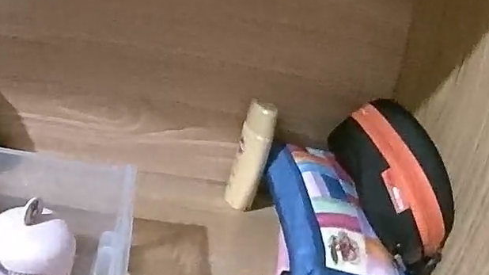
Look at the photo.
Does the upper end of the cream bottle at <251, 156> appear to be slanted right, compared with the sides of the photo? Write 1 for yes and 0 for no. 1
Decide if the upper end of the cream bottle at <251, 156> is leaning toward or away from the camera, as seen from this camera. toward
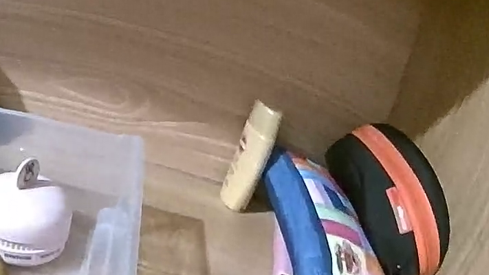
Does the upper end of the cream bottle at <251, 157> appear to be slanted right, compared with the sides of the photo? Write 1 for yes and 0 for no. 1
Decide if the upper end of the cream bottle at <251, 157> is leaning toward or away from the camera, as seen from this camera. toward
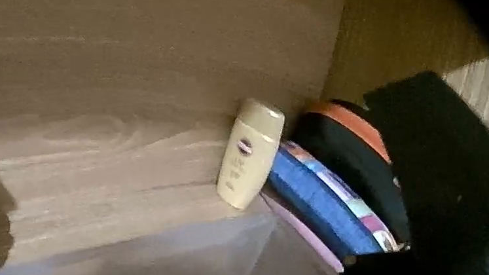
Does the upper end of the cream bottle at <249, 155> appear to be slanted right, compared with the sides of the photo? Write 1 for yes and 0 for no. 1
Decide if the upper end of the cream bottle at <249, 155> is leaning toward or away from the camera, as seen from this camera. toward
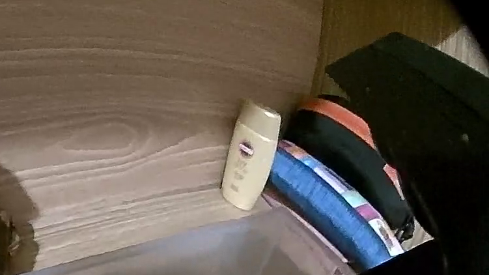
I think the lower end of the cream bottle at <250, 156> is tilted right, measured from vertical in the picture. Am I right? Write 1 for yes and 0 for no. 0
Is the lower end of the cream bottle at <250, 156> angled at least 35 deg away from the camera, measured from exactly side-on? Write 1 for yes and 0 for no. 0
